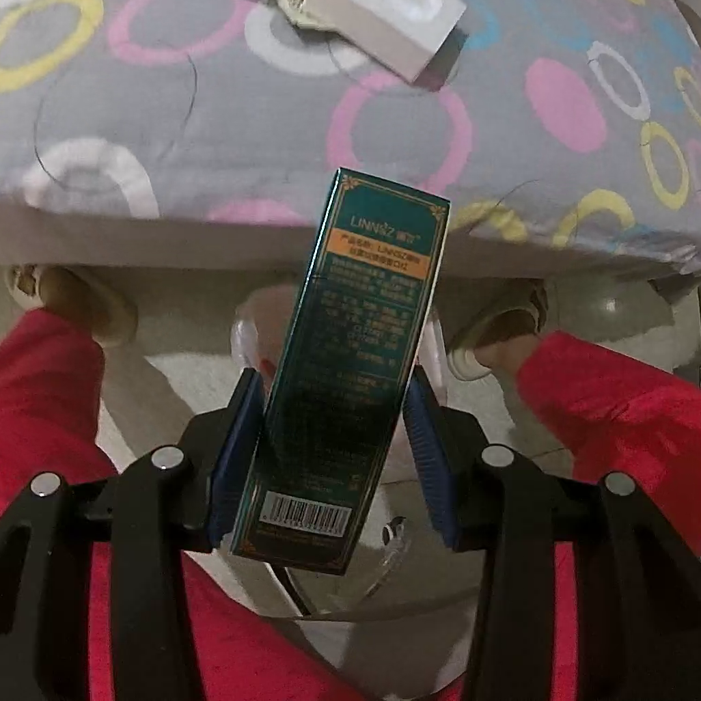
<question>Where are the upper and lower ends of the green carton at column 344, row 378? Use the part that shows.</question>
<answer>column 396, row 181 and column 286, row 571</answer>
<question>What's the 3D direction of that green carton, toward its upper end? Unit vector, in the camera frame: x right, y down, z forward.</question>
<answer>[0.26, -0.96, -0.03]</answer>
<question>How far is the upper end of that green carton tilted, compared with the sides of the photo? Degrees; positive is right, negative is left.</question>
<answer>16</answer>
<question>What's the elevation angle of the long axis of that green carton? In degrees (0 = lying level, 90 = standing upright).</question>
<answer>7 degrees.</answer>
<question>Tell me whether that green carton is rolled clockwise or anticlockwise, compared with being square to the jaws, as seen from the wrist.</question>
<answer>Clockwise.</answer>
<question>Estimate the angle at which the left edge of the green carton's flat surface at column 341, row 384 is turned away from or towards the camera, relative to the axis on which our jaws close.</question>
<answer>5 degrees towards.</answer>
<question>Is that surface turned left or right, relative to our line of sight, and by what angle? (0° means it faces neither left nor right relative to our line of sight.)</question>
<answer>8 degrees right.</answer>
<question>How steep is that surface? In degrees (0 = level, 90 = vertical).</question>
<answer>9 degrees.</answer>
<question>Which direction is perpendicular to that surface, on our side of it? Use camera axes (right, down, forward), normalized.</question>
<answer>[0.15, 0.07, -0.99]</answer>
